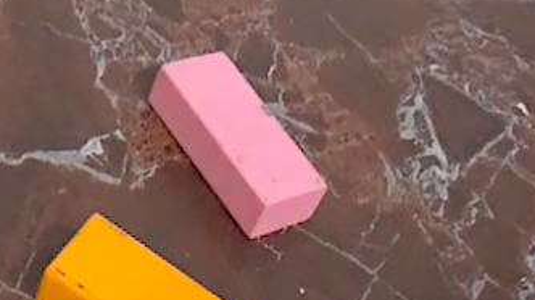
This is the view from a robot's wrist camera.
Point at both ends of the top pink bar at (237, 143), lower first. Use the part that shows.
(299, 225) and (172, 58)

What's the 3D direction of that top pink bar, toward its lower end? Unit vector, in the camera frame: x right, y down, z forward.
x=0.59, y=0.70, z=-0.40

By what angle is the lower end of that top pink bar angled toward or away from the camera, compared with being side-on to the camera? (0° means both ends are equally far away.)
Toward the camera by 25°

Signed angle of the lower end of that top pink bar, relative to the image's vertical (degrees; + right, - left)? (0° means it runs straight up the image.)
37

